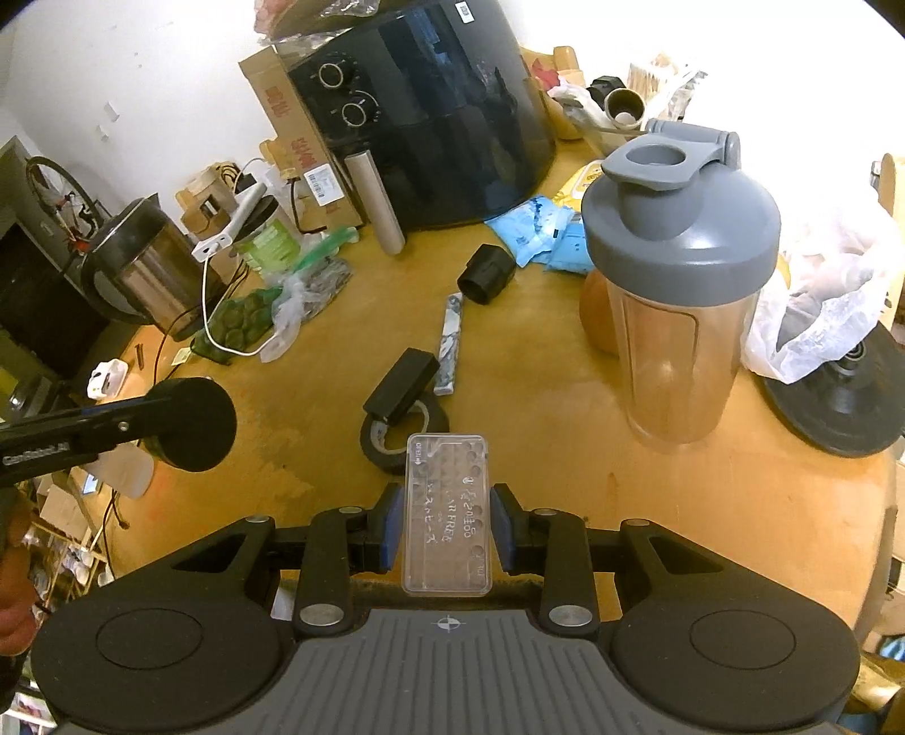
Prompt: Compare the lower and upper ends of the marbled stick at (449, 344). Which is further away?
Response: the upper end

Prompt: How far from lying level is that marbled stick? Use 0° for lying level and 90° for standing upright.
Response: 1°

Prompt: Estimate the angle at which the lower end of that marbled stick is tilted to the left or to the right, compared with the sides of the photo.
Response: to the left by 7°

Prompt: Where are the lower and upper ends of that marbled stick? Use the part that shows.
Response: (443, 396) and (456, 292)

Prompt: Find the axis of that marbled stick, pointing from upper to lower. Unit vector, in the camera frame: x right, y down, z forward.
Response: [-0.09, 0.78, -0.61]

